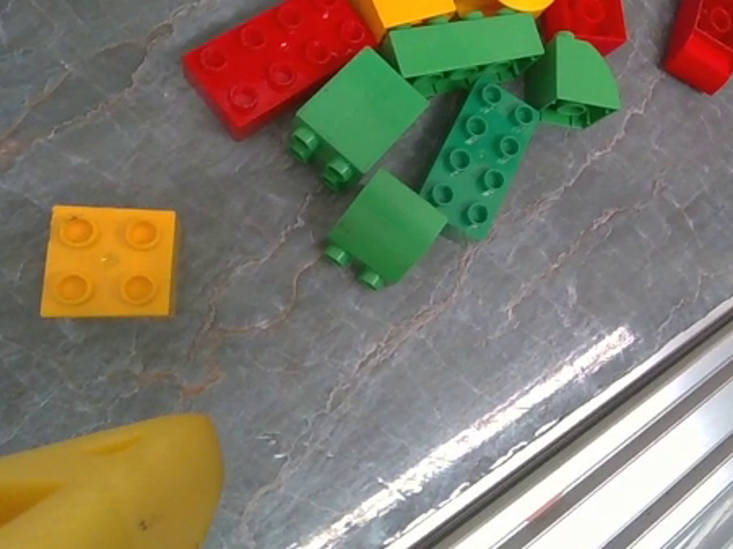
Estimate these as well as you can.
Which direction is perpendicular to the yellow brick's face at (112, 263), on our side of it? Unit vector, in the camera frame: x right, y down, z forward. (0.19, -0.07, -0.98)
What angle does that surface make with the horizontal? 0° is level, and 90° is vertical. 1°.
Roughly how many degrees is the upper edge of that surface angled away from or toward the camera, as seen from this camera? 5° away.
